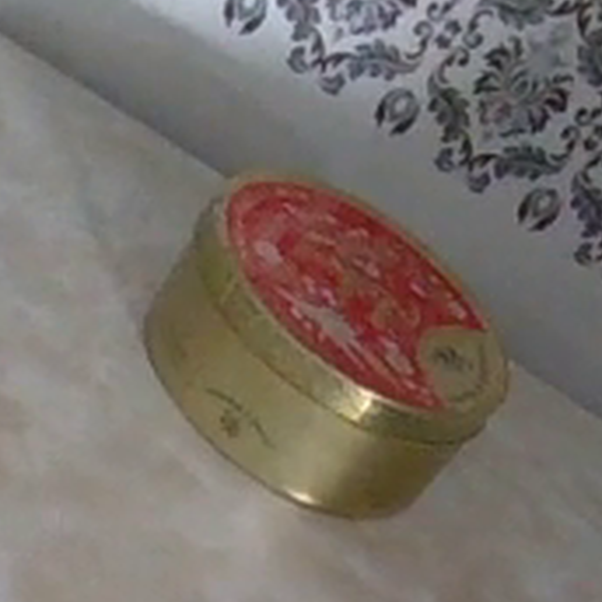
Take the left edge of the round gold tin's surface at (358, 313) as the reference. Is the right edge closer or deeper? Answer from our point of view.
Deeper
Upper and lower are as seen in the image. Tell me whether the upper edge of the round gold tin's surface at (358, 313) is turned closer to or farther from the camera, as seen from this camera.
Farther from the camera
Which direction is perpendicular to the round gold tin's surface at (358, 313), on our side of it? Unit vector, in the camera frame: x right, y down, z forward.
(0.52, -0.73, -0.45)
